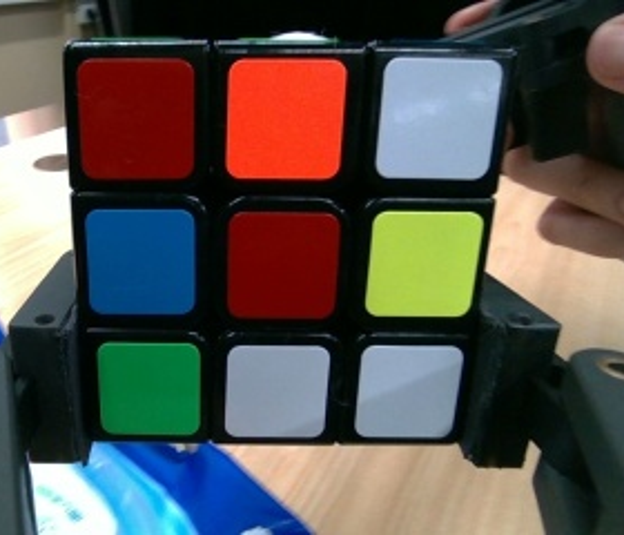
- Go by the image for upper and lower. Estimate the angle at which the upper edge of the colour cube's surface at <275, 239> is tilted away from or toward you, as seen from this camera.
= 11 degrees toward me
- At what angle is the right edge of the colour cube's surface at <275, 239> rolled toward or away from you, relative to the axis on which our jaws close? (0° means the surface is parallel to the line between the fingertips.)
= 1 degree toward me
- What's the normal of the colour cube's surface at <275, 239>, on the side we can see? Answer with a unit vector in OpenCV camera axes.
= [0.18, 0.25, -0.95]
